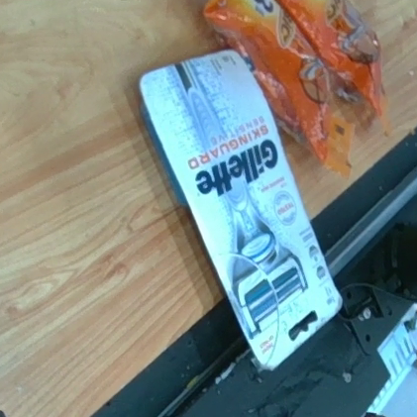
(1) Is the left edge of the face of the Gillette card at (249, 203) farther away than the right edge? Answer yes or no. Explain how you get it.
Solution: Normal (right, down, forward): x=0.67, y=-0.22, z=-0.71
Result: no
